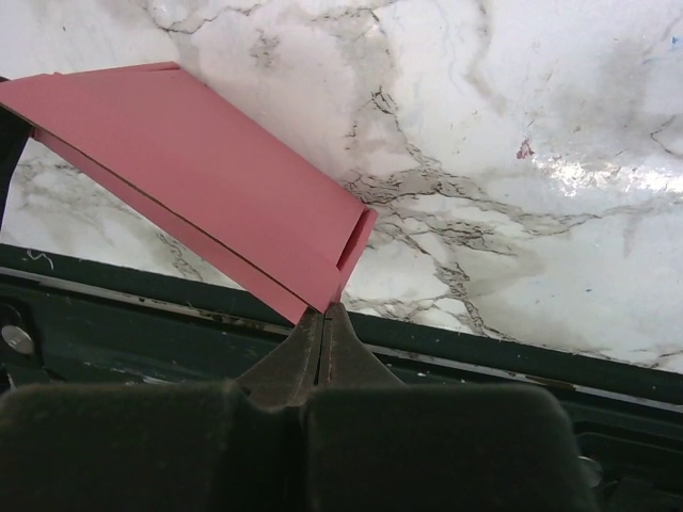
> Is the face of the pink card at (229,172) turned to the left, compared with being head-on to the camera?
no
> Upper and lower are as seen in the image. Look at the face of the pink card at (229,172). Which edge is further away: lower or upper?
upper
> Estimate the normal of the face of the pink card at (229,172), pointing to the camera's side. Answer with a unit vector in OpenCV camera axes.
[0.54, -0.69, -0.47]
